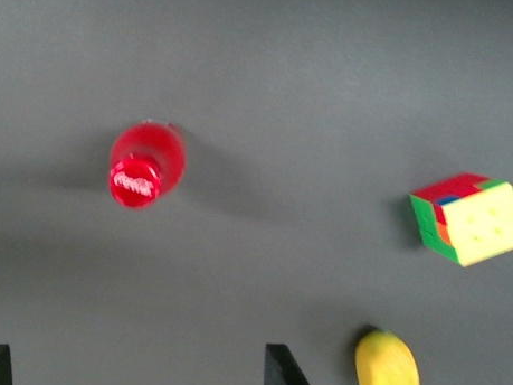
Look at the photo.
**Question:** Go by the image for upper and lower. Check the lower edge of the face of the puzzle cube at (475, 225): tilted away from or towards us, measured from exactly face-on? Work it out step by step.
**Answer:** Normal (right, down, forward): x=0.16, y=0.18, z=-0.97
Result: Away.

